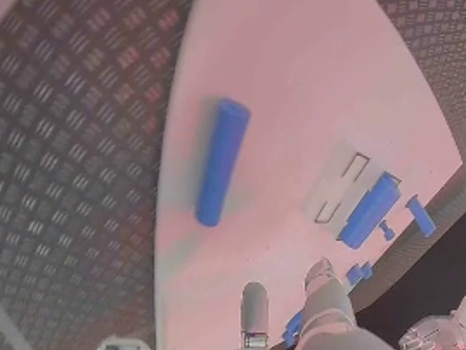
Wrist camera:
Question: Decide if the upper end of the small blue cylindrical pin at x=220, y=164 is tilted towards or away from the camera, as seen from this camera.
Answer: towards the camera

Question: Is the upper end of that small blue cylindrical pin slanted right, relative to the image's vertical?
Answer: yes

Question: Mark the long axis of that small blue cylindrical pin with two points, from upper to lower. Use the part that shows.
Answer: x=237, y=102 and x=205, y=225

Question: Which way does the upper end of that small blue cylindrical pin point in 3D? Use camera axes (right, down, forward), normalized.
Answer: (0.29, -0.82, -0.49)

